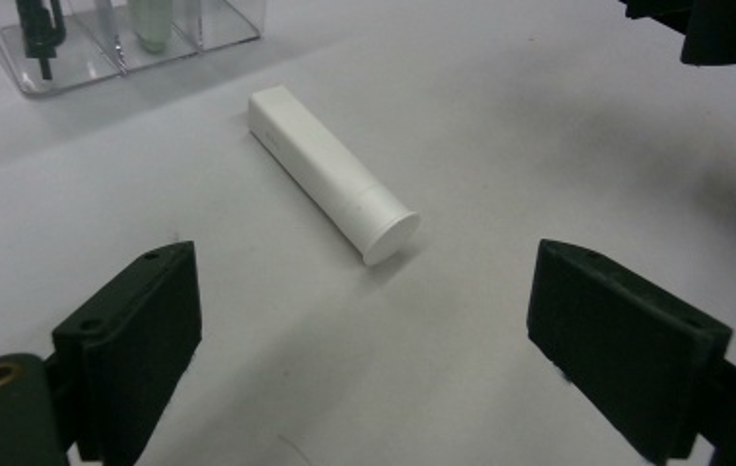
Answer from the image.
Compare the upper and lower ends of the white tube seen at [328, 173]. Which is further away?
the upper end

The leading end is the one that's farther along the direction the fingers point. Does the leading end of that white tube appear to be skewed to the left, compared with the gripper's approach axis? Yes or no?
yes

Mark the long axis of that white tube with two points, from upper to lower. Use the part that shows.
[254, 95] and [399, 248]

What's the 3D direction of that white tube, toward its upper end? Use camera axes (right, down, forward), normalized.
(-0.63, -0.68, 0.38)

